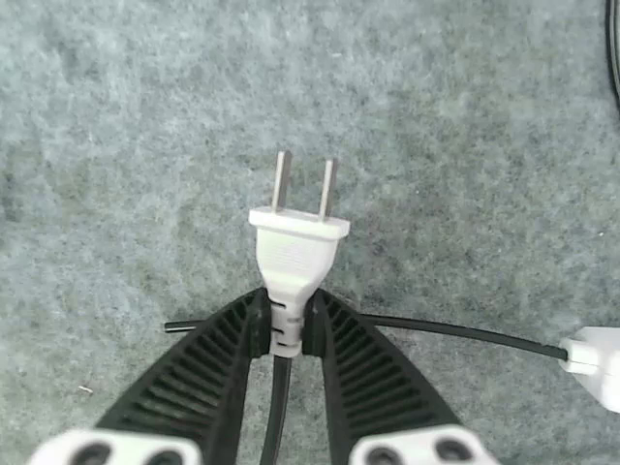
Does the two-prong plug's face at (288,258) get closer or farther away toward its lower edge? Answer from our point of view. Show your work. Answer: Normal (right, down, forward): (-0.19, 0.37, -0.91)
Result: Farther away
